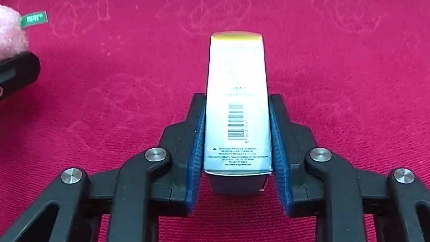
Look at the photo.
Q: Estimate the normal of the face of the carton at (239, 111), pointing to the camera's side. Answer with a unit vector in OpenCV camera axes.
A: (-0.08, -0.42, -0.90)
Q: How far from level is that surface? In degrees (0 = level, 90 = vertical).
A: 2°
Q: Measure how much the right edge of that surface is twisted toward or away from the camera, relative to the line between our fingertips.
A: 2° toward
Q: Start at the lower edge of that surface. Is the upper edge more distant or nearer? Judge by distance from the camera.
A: more distant
